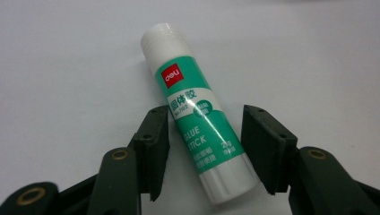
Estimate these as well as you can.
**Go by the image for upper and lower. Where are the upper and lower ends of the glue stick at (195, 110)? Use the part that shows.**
(153, 26) and (238, 195)

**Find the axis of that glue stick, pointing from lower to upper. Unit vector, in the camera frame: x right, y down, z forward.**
x=-0.42, y=-0.84, z=0.33

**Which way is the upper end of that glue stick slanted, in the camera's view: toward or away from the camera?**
away from the camera

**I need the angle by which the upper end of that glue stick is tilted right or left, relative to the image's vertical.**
left by 27 degrees

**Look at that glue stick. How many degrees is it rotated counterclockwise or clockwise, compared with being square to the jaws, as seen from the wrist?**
counterclockwise by 31 degrees

